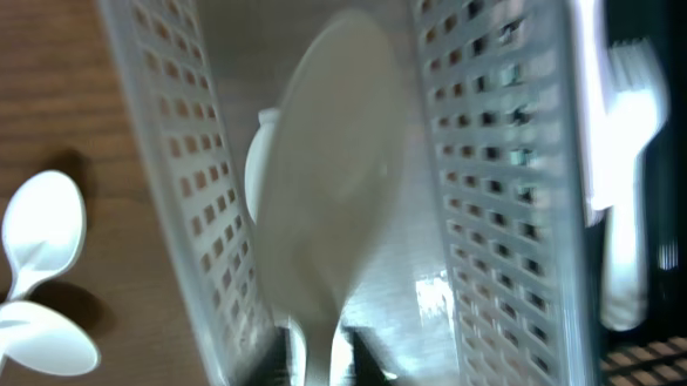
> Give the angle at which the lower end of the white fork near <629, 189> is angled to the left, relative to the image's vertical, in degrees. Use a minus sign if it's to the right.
4
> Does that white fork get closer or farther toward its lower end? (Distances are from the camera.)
Farther
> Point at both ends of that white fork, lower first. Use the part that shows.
<618, 330> and <641, 40>
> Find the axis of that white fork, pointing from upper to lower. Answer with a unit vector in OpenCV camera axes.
[0.08, 0.98, 0.16]
